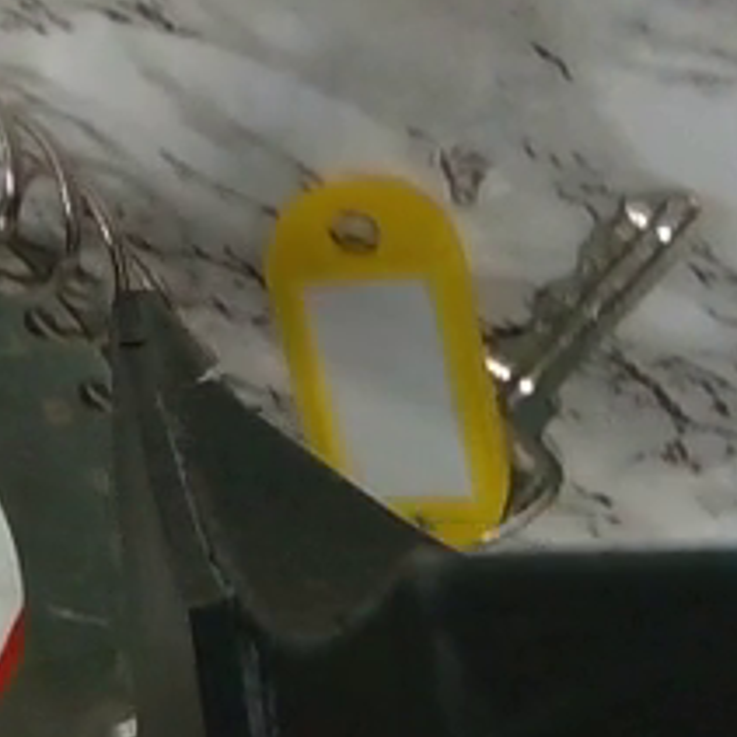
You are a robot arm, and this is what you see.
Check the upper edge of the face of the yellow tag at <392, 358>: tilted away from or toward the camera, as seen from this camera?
Toward.

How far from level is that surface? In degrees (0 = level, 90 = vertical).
5°.

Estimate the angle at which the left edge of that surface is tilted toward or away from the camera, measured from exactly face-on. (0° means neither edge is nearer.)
Away by 8°.

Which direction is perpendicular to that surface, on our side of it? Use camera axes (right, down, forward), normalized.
x=-0.13, y=0.51, z=-0.85

